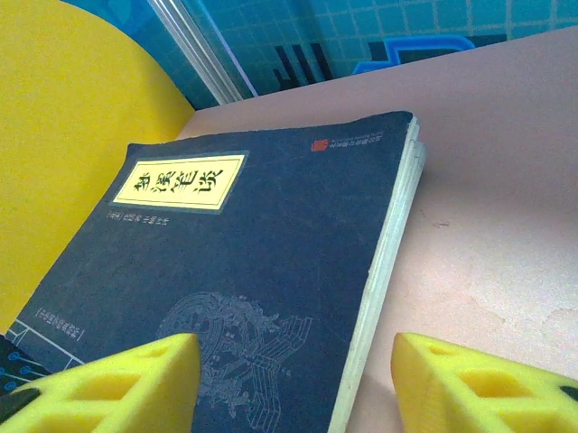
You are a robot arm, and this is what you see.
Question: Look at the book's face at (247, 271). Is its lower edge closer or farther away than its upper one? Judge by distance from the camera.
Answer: Closer

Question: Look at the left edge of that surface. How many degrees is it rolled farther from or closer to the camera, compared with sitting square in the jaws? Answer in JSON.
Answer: {"direction": "farther", "degrees": 27}

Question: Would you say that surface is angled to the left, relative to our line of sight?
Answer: Yes

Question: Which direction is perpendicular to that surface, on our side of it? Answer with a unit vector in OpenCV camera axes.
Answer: x=-0.47, y=-0.51, z=-0.72

